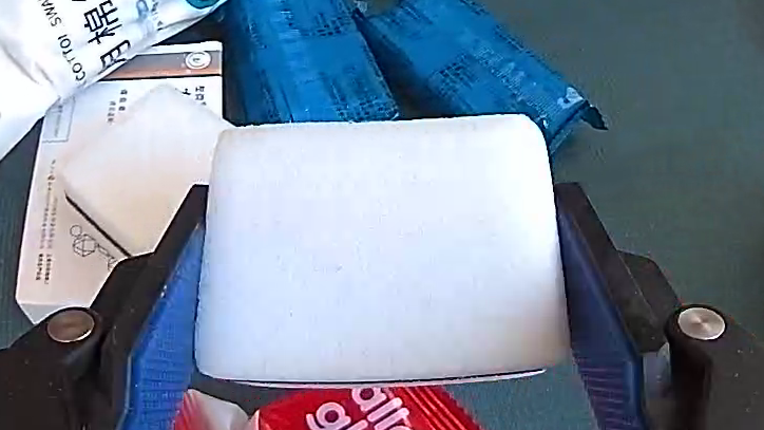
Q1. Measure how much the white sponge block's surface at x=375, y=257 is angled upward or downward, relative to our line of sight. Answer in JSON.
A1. {"direction": "up", "degrees": 12}

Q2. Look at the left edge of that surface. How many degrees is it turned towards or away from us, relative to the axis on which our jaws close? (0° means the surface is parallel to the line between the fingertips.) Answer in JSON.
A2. {"direction": "away", "degrees": 4}

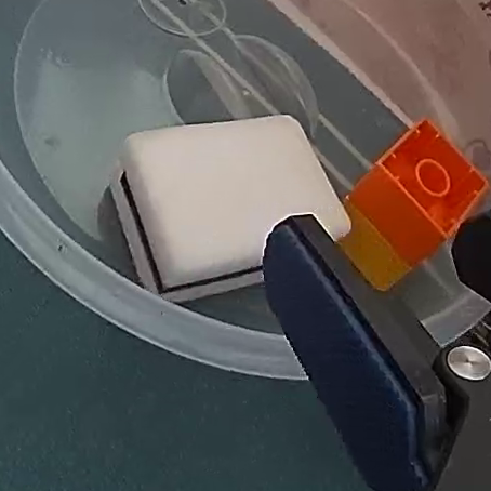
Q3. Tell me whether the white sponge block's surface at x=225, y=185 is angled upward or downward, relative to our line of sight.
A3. up

